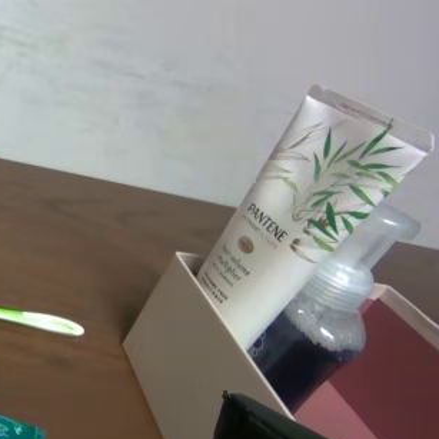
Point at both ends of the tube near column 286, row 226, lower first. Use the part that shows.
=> column 212, row 328 and column 375, row 105
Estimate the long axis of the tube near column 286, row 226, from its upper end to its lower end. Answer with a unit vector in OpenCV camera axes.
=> x=-0.48, y=0.84, z=0.24
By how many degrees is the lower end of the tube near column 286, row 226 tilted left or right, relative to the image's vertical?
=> left by 36°
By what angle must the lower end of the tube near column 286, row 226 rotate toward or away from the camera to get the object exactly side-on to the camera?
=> turn it toward the camera by 12°
